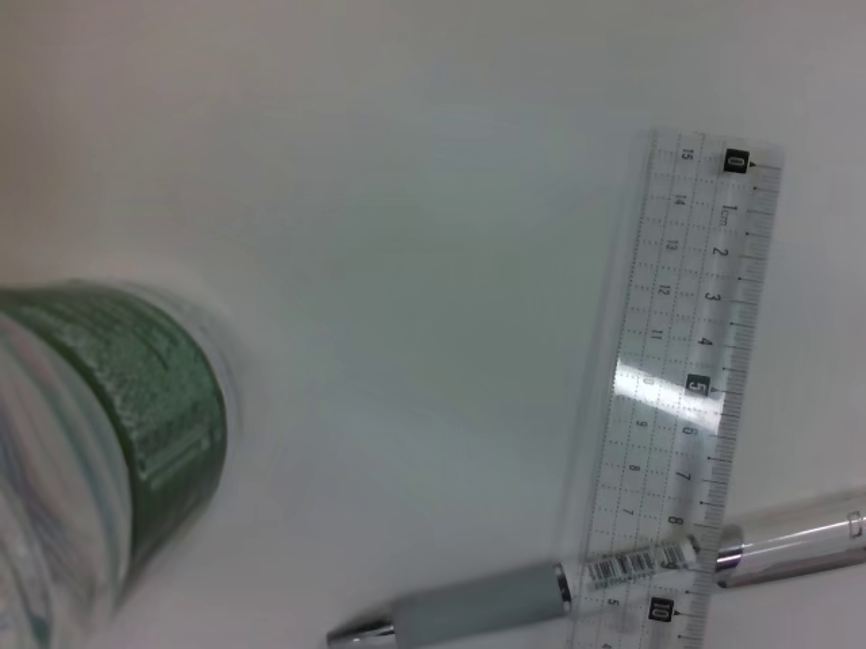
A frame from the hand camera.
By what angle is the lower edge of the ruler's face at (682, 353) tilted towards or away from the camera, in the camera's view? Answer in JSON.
{"direction": "away", "degrees": 5}

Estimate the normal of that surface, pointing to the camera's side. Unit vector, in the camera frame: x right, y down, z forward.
x=-0.01, y=0.05, z=-1.00

